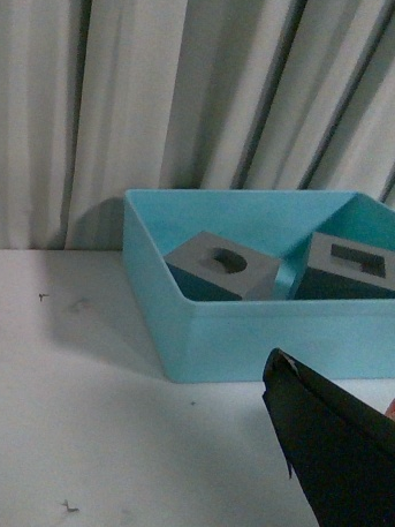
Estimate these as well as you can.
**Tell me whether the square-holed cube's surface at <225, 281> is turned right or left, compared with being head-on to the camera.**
Right

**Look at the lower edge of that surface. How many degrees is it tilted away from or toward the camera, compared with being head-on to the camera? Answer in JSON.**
{"direction": "toward", "degrees": 57}

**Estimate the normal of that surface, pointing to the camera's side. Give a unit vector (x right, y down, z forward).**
x=0.22, y=-0.83, z=-0.52

